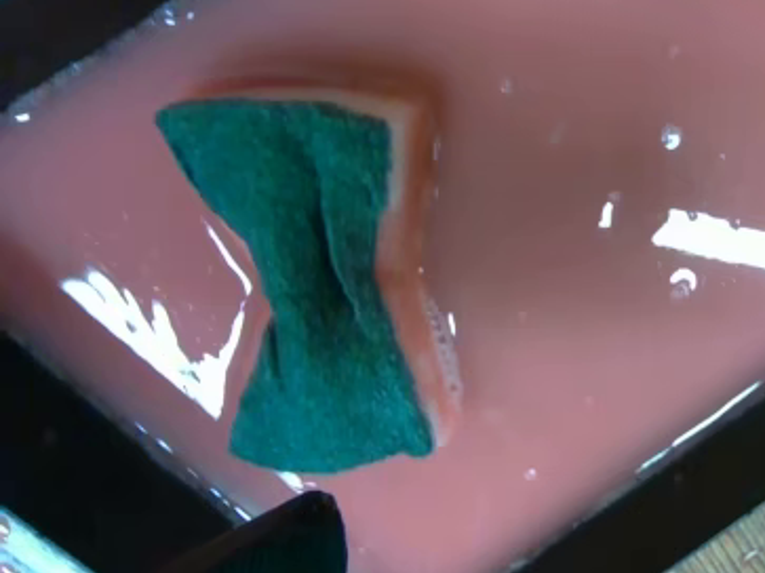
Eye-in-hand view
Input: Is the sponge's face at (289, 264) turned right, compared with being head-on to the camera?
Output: No
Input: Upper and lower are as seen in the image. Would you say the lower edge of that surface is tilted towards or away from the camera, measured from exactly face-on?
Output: Away
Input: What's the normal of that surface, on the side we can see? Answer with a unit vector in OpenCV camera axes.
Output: x=-0.31, y=0.31, z=-0.90
